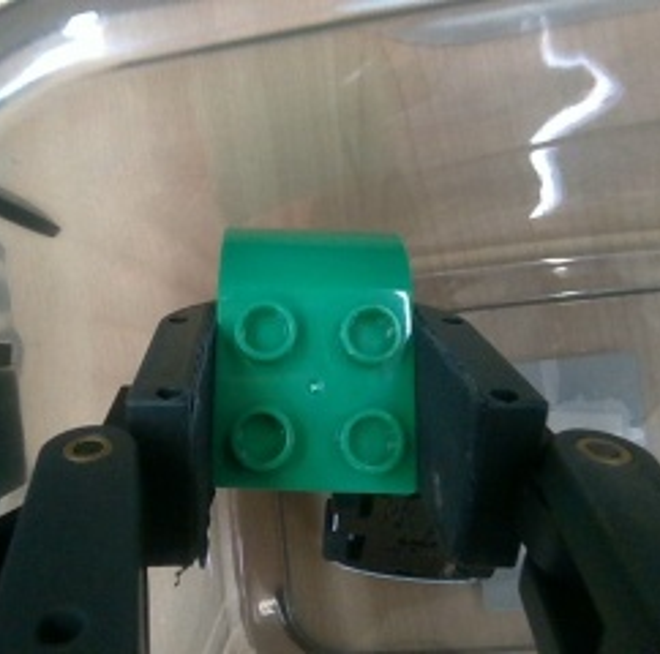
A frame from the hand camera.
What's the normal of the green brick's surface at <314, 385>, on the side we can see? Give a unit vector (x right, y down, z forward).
[0.10, 0.00, -0.99]
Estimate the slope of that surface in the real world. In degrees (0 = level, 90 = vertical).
5 degrees
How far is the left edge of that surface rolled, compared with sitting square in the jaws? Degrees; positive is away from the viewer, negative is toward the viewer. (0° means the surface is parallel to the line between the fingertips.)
2
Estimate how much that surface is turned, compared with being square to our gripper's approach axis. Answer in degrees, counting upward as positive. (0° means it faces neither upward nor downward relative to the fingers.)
18
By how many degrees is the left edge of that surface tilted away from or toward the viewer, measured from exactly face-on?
toward the viewer by 4 degrees
